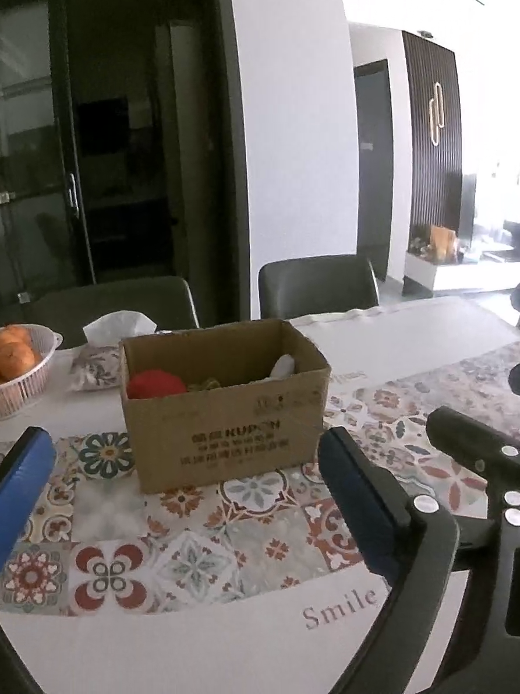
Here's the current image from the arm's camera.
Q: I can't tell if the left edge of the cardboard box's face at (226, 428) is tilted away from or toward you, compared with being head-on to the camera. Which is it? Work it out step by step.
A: Normal (right, down, forward): (0.32, 0.48, -0.82)
Result: toward
